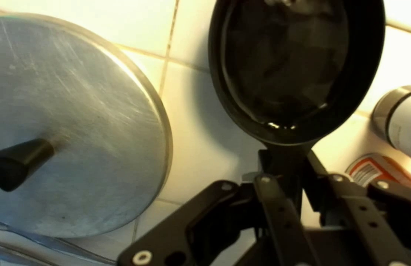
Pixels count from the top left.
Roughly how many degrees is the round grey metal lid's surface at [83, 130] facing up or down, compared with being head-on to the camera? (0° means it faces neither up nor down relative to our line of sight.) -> 23 degrees down.
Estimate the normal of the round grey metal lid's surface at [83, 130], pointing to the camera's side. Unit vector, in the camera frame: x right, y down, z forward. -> x=-0.05, y=0.37, z=-0.93
